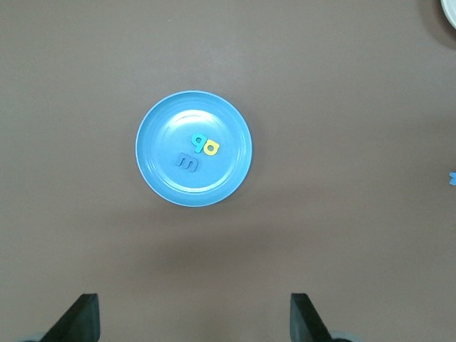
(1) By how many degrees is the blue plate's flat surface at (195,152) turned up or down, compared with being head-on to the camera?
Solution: down by 4°
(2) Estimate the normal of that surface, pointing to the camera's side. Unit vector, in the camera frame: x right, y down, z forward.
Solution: x=0.08, y=0.13, z=-0.99
